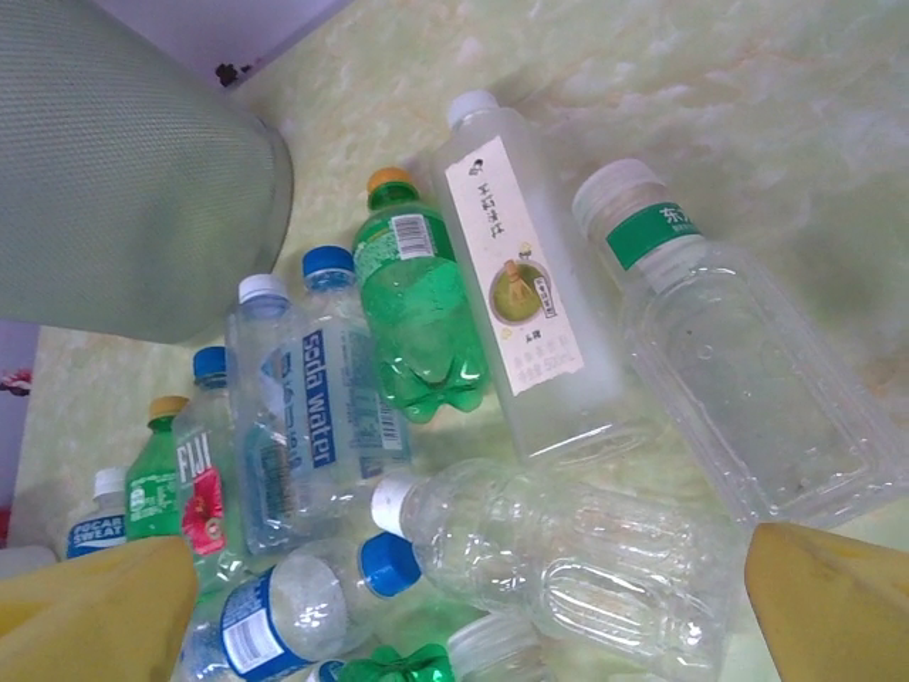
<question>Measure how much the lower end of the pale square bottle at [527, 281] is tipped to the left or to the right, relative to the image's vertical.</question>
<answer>to the right by 18 degrees</answer>
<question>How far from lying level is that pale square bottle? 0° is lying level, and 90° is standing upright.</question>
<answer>0 degrees</answer>
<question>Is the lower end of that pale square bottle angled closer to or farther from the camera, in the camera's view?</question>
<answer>closer to the camera</answer>
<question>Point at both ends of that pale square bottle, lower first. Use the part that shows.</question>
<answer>[586, 462] and [465, 94]</answer>
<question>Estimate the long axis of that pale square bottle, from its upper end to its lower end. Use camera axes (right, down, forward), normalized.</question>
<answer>x=0.23, y=0.89, z=-0.39</answer>
